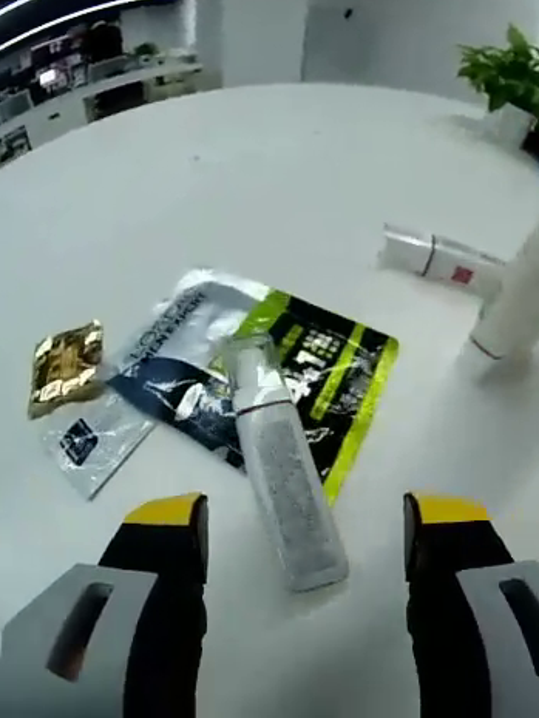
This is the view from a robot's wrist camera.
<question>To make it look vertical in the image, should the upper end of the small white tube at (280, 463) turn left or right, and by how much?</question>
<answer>turn it right by 16°</answer>
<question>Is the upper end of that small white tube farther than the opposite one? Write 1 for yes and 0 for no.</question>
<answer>1</answer>
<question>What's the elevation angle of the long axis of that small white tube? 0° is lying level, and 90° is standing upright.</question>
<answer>2°</answer>
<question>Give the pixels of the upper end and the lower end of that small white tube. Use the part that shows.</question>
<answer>(246, 336) and (318, 586)</answer>
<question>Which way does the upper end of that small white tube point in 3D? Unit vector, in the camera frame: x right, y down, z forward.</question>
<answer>x=-0.23, y=-0.80, z=0.56</answer>
